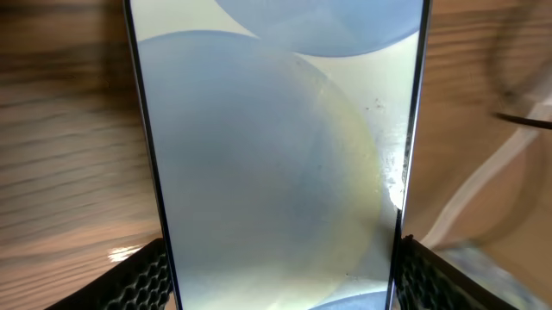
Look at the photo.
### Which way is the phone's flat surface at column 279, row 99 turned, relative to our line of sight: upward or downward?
Down

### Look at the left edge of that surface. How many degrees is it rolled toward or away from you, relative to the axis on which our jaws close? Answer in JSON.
{"direction": "toward", "degrees": 3}

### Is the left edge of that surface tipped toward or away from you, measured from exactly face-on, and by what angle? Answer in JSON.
{"direction": "toward", "degrees": 3}

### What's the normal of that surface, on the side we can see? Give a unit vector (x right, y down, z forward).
(0.04, 0.39, -0.92)

